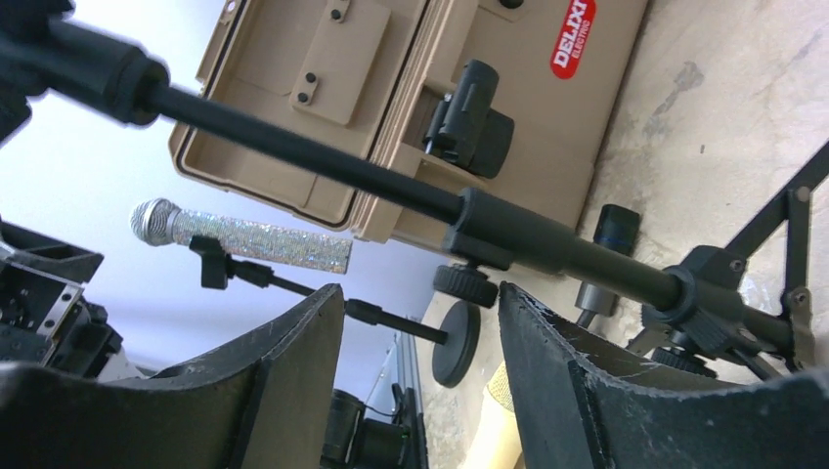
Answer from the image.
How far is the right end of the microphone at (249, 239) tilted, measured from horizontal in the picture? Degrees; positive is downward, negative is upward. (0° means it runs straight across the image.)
12

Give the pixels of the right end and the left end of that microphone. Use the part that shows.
(349, 259) and (131, 214)

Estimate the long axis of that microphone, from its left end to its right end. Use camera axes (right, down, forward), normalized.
(0.97, 0.21, 0.09)

